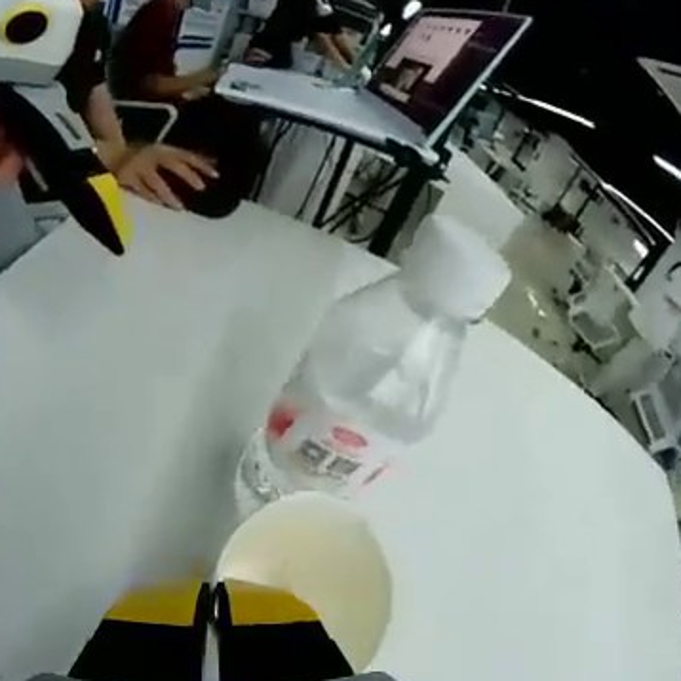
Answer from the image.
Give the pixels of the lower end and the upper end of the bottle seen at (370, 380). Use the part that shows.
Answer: (240, 510) and (486, 242)
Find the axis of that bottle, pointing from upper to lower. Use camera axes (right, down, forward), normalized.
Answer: (-0.57, 0.70, 0.43)
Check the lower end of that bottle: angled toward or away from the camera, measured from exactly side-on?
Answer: Away.
